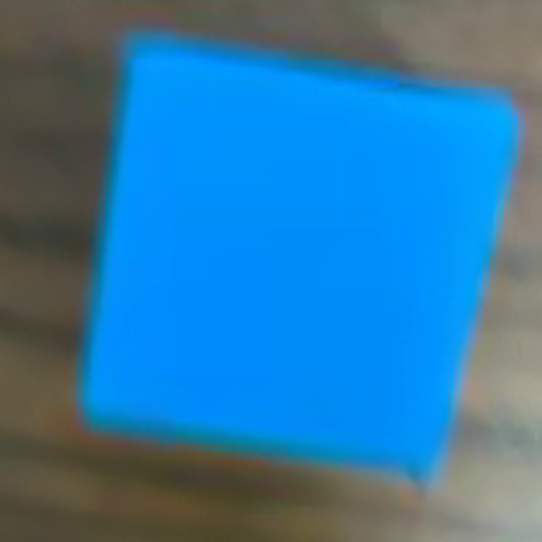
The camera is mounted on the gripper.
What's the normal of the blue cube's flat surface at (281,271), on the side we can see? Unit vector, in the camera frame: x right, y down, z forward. x=0.01, y=0.00, z=-1.00
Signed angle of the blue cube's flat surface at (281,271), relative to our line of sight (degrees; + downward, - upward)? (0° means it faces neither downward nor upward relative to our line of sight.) 0
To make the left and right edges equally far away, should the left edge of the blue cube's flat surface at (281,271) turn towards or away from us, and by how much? Turn it away from us by 1 degree
